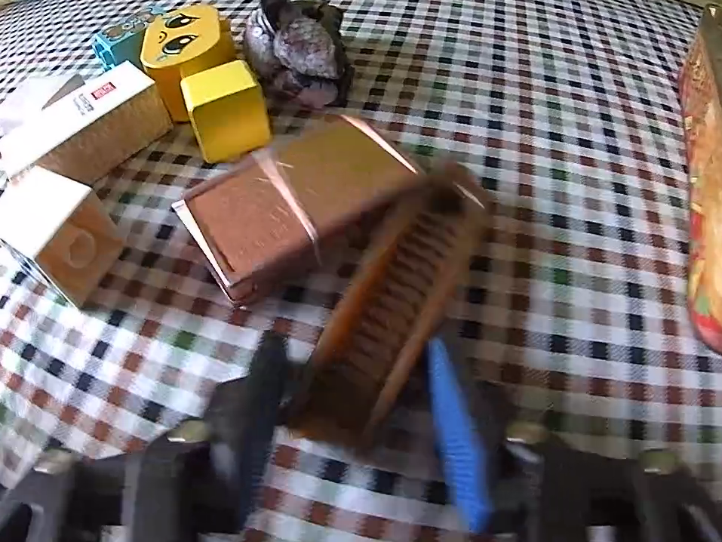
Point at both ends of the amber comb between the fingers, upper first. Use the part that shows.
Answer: [465, 168] and [316, 442]
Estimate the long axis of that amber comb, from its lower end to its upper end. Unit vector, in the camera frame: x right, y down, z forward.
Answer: [0.46, -0.76, 0.45]
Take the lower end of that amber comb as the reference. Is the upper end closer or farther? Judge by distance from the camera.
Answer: farther
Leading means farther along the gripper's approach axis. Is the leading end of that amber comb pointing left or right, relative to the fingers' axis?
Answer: right
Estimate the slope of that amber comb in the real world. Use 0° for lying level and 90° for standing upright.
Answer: 1 deg
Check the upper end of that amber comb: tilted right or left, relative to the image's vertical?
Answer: right
